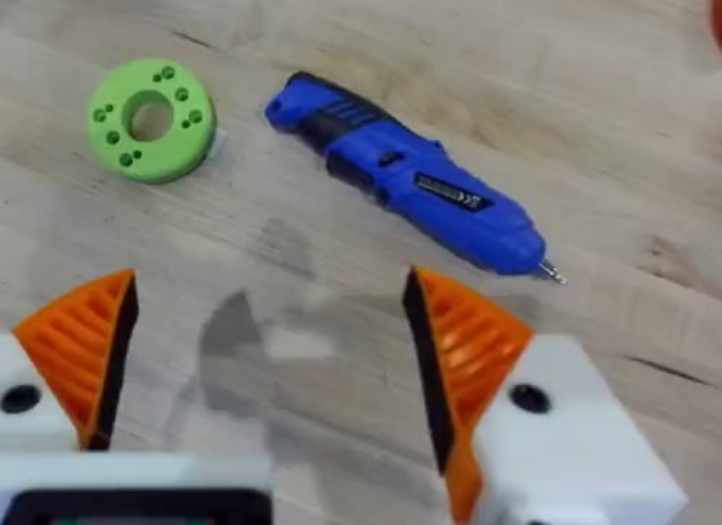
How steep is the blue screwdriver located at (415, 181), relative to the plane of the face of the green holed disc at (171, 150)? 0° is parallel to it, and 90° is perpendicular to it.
2 deg

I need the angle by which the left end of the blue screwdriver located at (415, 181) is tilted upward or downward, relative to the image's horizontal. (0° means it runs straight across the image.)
36 deg up

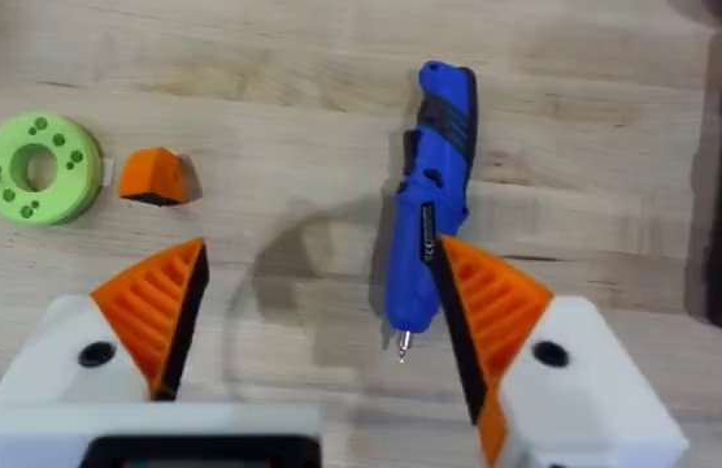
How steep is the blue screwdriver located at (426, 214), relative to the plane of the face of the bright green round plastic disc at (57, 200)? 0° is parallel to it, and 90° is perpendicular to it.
2 deg

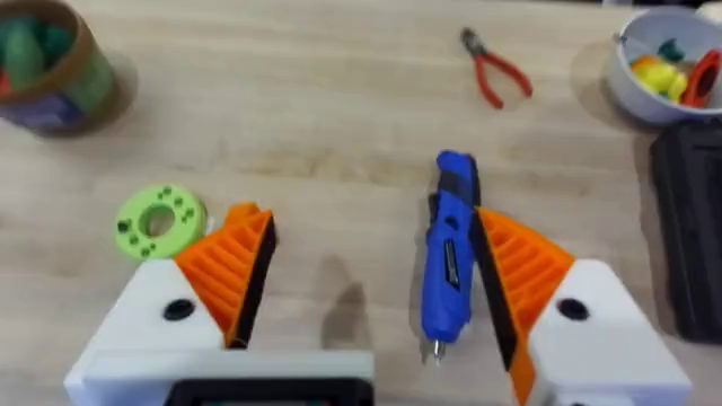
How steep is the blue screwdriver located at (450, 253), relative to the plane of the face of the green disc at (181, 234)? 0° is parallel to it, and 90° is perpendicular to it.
2 deg

